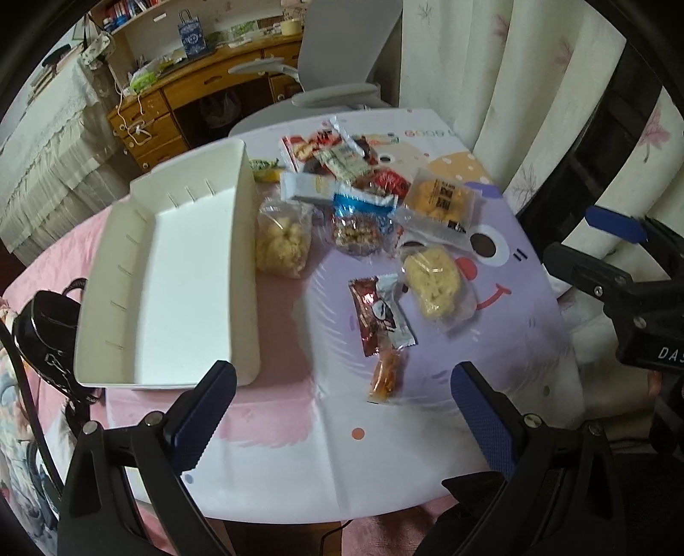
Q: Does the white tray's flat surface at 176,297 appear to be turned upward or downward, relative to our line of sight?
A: up
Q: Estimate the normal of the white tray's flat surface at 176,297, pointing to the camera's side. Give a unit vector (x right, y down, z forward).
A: [-0.06, -0.44, -0.90]
